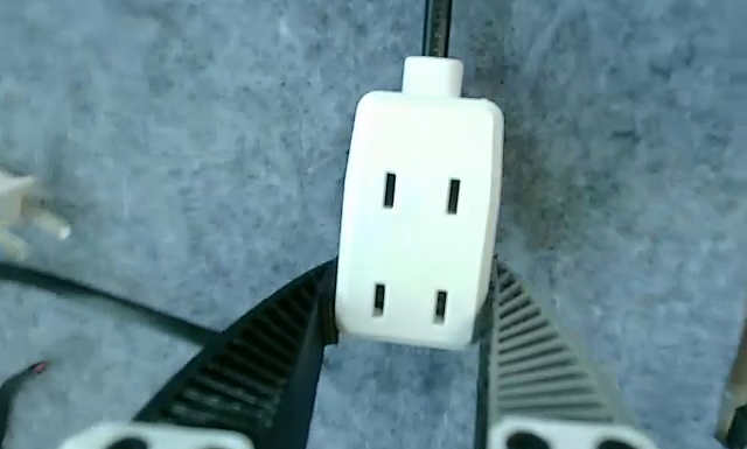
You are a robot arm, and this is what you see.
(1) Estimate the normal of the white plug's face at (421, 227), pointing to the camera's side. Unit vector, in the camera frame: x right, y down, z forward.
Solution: x=-0.17, y=0.11, z=-0.98
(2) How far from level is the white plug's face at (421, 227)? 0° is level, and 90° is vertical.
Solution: 18°
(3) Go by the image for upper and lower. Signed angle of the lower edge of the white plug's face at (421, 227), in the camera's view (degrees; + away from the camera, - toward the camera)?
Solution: 7
